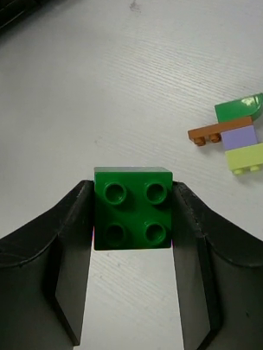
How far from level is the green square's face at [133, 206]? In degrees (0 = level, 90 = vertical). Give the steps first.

Normal (right, down, forward): [0.08, 0.02, -1.00]
Up: [-0.37, -0.06, -0.93]
Result: 27 degrees

